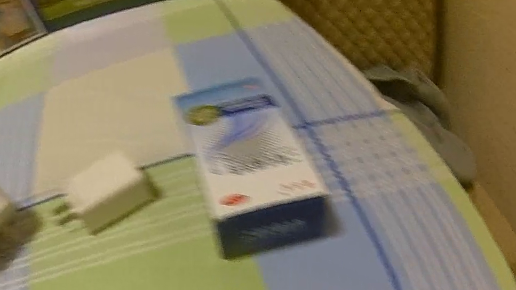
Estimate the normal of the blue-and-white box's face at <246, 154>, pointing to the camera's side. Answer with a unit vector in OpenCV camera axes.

[-0.06, -0.73, -0.68]

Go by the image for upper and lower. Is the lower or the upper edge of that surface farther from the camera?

Upper.

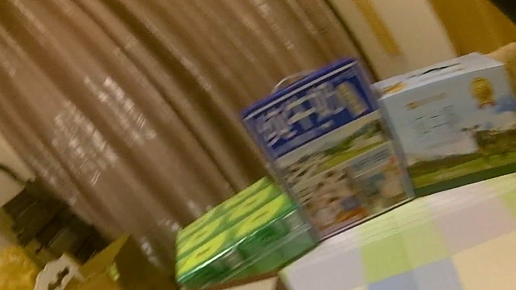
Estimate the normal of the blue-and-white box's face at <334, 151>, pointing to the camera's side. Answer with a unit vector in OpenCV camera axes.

[0.02, 0.25, -0.97]

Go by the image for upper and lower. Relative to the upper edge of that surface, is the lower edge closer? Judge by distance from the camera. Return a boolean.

False

